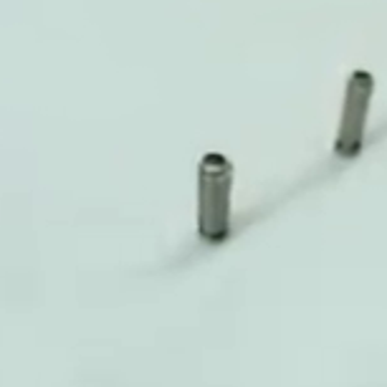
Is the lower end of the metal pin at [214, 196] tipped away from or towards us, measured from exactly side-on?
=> away from us
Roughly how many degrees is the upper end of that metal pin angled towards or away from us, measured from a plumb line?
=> 1° away from us
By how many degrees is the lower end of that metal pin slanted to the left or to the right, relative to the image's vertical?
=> 2° to the left
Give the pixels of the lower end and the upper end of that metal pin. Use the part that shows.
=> [212, 239] and [216, 153]
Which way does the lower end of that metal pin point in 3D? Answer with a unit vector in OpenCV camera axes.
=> (-0.01, 0.64, 0.77)
